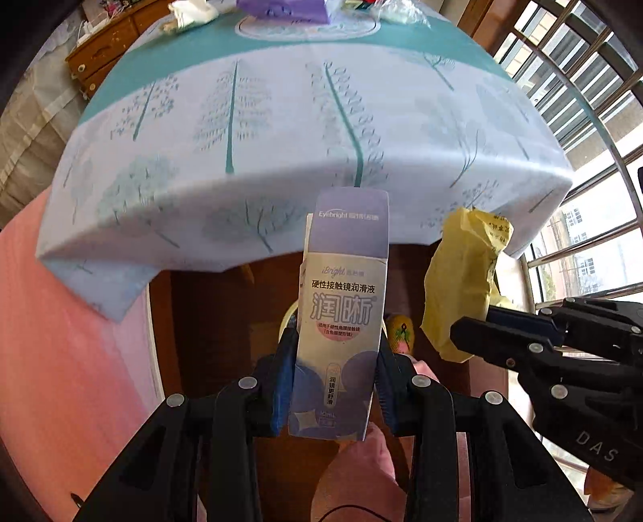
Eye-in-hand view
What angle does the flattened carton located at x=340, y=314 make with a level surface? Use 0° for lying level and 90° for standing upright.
6°.
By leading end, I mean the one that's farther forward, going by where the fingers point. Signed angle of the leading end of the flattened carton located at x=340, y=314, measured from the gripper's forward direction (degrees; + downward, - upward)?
-69
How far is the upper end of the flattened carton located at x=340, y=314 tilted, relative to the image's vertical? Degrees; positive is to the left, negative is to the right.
-5
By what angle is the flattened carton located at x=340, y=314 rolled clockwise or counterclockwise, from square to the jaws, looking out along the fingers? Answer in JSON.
{"direction": "CW", "degrees": 5}
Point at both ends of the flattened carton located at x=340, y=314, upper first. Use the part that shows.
x=350, y=187 and x=328, y=440
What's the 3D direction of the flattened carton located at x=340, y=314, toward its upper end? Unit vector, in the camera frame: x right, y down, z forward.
(0.09, -0.98, 0.16)
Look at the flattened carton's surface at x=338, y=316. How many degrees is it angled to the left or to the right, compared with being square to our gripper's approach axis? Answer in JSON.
{"direction": "left", "degrees": 8}
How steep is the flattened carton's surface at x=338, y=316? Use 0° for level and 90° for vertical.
12°.
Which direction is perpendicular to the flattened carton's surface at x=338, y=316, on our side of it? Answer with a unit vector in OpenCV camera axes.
(-0.16, -0.17, -0.97)
